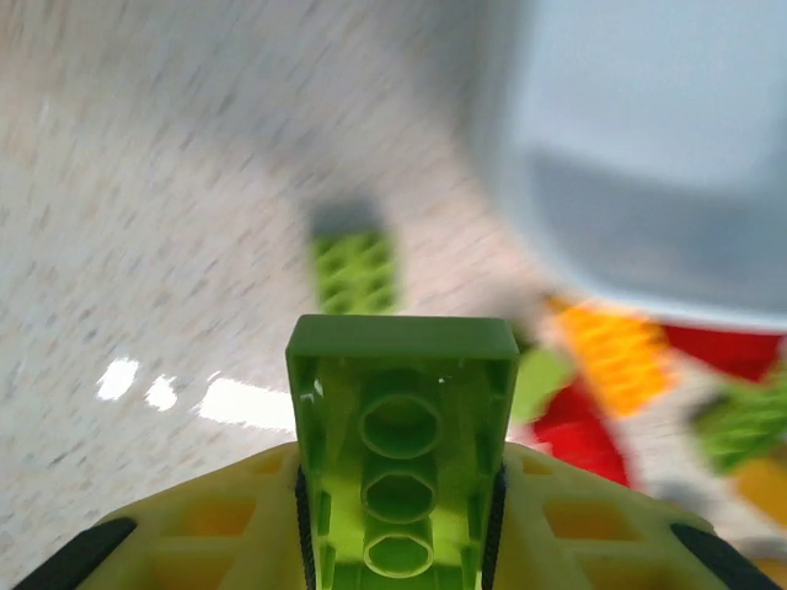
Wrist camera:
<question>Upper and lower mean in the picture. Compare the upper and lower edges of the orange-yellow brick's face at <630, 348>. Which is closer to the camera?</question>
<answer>upper</answer>
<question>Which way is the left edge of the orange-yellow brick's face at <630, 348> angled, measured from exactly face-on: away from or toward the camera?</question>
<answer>toward</answer>
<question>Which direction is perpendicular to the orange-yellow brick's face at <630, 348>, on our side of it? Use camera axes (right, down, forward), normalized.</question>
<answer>(0.16, 0.26, -0.95)</answer>
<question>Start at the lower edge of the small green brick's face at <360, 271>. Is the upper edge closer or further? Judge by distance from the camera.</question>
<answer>closer</answer>
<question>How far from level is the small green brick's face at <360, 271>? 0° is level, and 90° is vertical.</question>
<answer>4°</answer>
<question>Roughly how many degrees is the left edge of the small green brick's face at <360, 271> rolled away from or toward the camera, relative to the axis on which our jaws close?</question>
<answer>toward by 13°</answer>
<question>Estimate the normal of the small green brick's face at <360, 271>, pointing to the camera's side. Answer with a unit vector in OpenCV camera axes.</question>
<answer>(0.20, 0.19, -0.96)</answer>
